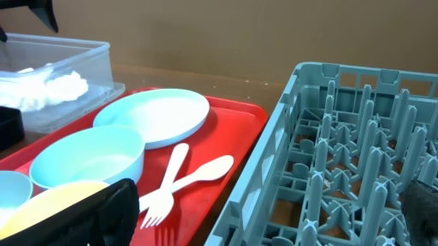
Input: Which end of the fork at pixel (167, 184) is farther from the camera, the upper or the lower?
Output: The upper end
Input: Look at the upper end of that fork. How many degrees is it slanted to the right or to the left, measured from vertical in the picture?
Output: 19 deg to the right
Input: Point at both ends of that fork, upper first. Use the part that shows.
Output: (182, 143) and (152, 230)
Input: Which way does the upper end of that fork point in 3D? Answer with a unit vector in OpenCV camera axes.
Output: (0.06, -0.49, 0.87)
